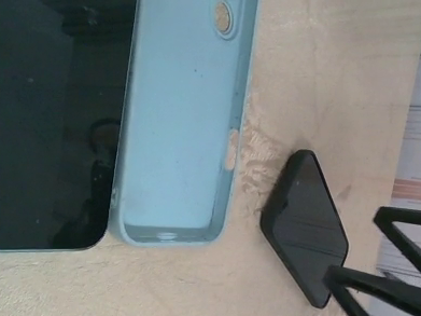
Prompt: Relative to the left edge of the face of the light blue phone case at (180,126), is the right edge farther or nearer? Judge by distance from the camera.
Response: Farther.

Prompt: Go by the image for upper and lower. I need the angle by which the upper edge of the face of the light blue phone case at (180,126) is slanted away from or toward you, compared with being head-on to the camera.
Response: 1 degree toward.

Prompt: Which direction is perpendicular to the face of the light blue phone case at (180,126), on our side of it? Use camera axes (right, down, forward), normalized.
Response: x=0.77, y=0.06, z=-0.64

